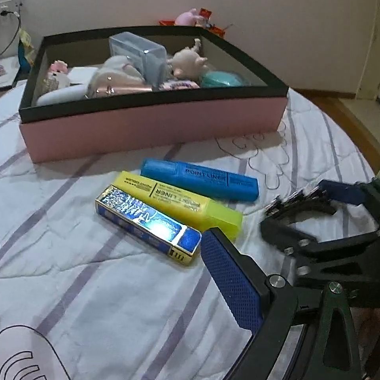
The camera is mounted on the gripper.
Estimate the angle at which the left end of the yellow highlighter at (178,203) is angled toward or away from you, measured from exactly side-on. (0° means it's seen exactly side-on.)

6° away from me

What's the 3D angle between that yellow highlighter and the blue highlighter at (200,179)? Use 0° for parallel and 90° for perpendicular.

14°

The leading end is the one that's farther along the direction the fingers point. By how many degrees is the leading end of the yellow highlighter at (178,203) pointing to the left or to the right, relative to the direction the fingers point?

57° to the left

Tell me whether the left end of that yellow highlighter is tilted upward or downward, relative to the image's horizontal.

upward

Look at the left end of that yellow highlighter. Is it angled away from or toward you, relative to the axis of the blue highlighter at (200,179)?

away from me

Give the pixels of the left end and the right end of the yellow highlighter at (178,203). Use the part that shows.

(114,177) and (240,228)

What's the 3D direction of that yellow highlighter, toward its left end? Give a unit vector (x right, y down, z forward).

x=-0.93, y=-0.36, z=0.07

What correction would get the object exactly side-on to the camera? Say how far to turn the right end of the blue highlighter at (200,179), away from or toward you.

turn it 10° toward me

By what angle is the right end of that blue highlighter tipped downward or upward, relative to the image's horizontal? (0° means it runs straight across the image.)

13° downward

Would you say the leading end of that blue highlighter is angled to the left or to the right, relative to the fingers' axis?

to the left

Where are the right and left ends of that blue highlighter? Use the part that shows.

(258,193) and (141,165)

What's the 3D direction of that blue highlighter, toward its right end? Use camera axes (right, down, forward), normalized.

x=0.96, y=0.23, z=0.13

